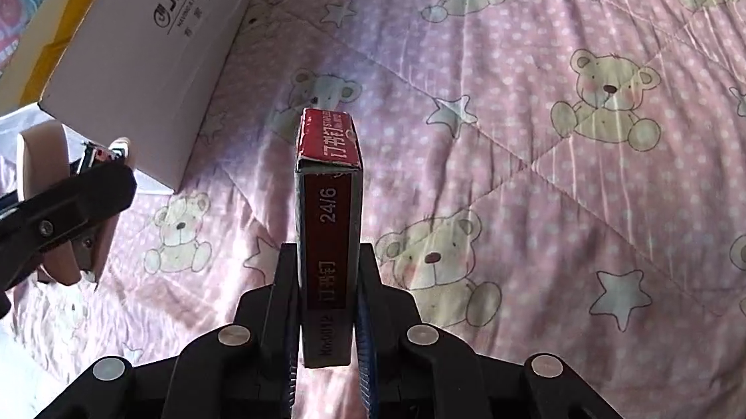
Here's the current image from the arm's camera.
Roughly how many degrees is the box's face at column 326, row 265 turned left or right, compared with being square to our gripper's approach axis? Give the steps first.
Normal (right, down, forward): (0.16, 0.48, -0.87)
Fingers: (-0.12, -0.39, 0.91)
Result: 2° right
